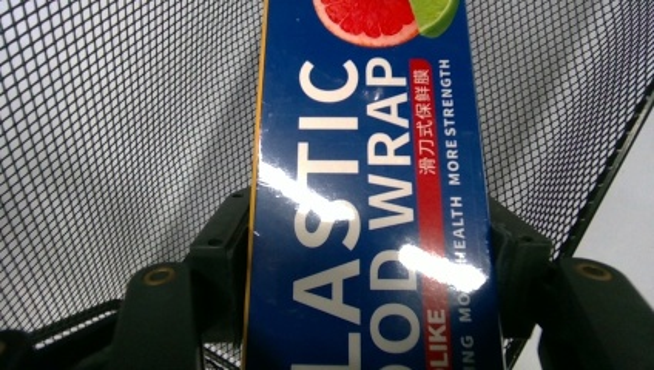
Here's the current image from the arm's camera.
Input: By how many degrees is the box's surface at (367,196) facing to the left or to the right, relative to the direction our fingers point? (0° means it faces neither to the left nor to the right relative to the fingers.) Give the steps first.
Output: Normal (right, down, forward): (-0.03, -0.21, -0.98)
Fingers: (-0.01, -0.31, 0.95)
Result: left by 2 deg
